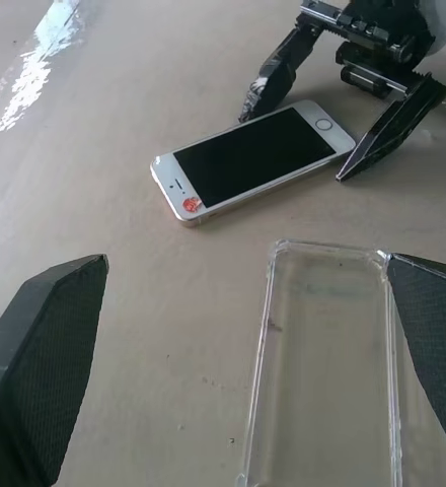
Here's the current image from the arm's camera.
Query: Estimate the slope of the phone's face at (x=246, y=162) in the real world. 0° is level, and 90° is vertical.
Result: 1 deg
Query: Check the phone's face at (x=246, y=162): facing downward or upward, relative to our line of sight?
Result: up
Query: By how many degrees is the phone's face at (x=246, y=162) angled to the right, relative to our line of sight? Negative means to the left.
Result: -2
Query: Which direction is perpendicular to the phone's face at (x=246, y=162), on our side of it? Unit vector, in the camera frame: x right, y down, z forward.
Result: (-0.07, -0.55, -0.84)
